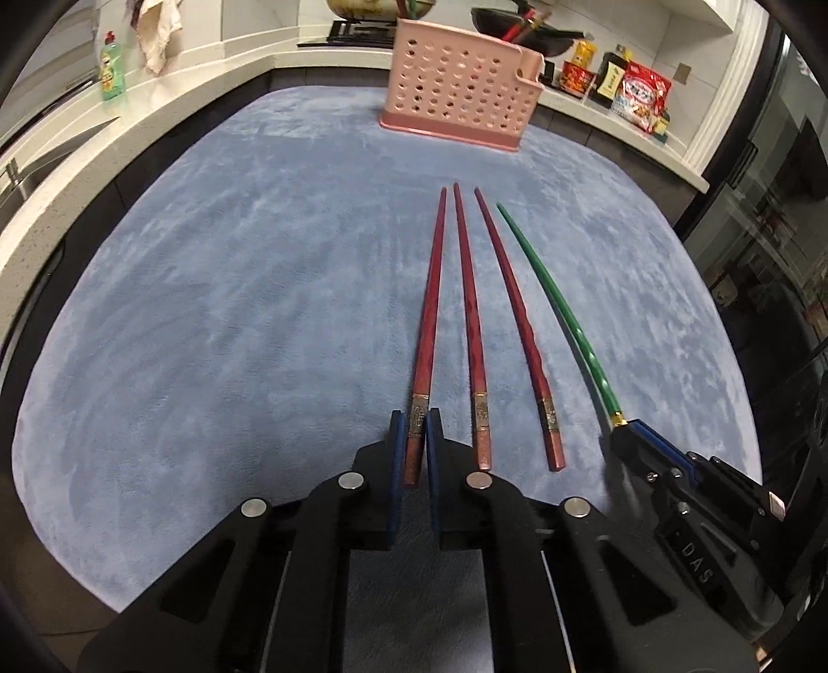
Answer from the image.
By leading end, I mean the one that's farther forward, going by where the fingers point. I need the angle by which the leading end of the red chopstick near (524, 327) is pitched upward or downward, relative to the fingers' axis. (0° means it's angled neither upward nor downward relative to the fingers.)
42 degrees up

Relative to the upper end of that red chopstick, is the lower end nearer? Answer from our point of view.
yes

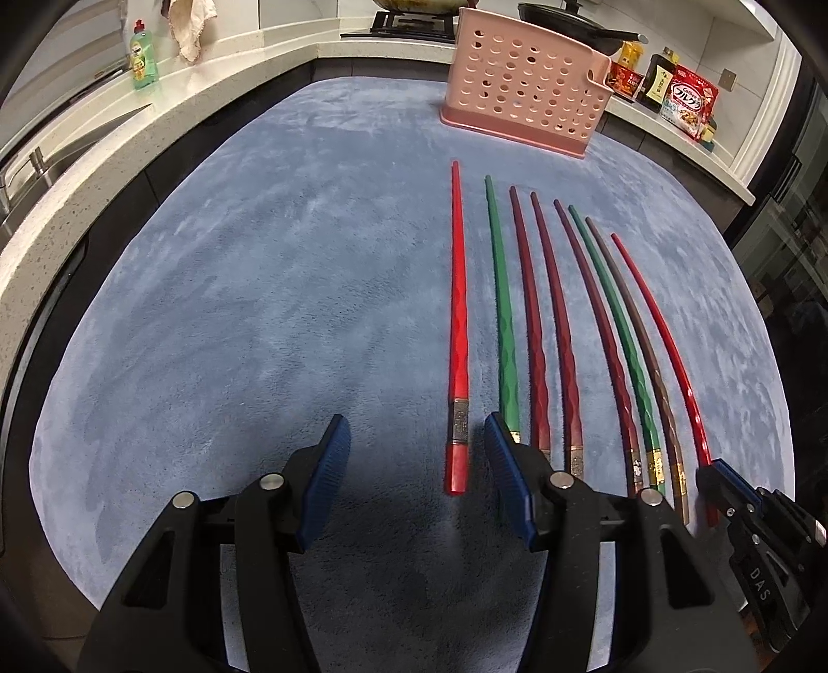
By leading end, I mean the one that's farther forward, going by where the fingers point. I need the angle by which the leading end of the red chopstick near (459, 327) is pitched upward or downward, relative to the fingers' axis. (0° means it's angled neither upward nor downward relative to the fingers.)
43 degrees up

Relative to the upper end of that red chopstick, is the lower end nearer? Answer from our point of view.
yes

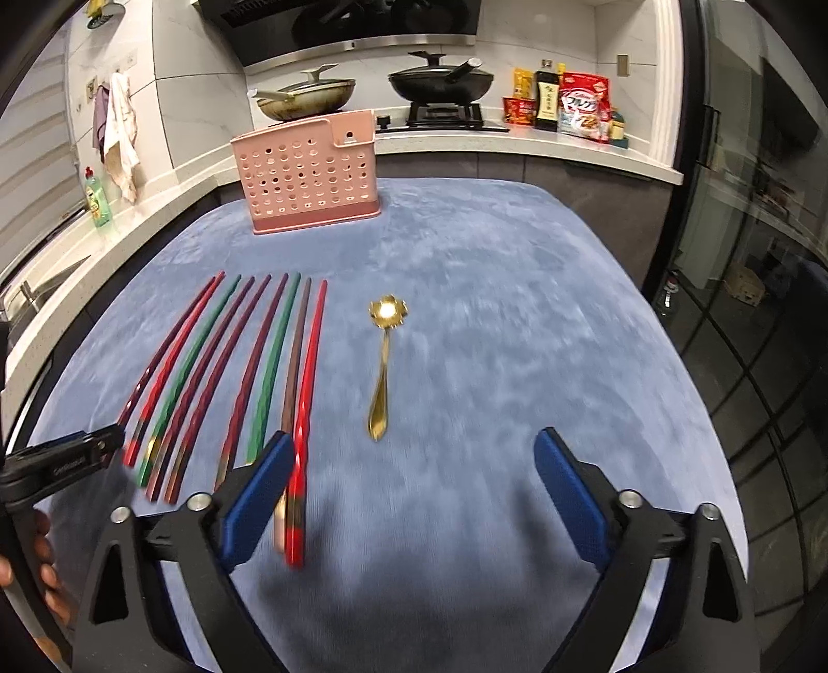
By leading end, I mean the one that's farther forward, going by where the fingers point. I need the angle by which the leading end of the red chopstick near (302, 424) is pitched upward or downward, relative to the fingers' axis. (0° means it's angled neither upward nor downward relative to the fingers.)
30 degrees up

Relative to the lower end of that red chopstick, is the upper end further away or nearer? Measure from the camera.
further away

